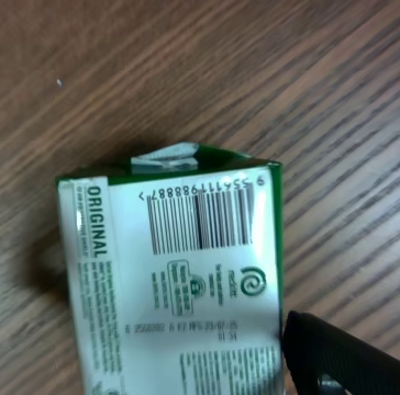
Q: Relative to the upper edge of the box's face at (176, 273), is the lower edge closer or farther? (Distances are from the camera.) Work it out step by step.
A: Normal (right, down, forward): [0.16, 0.15, -0.98]
Result: farther
